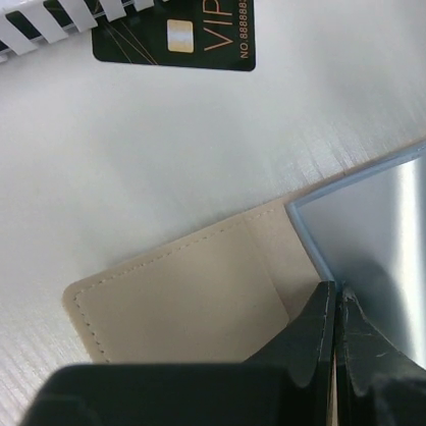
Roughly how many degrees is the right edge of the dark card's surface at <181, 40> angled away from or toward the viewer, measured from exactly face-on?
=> Toward by 4°
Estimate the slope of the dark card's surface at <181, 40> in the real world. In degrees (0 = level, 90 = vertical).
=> 0°
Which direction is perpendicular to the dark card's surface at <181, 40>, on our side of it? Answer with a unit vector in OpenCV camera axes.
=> x=-0.02, y=-0.07, z=-1.00
